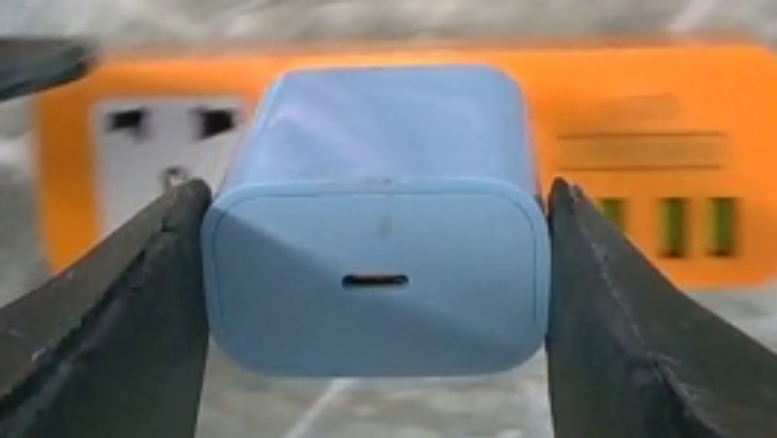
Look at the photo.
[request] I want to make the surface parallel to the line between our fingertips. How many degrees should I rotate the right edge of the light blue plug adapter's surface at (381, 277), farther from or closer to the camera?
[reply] Turn it 2° farther from the camera.
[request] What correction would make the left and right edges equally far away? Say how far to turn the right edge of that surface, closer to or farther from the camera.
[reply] Turn it 5° farther from the camera.
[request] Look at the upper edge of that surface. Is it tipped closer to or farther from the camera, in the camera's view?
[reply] Closer.
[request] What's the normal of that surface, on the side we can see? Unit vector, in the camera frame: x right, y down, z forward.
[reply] [-0.07, 0.43, -0.90]
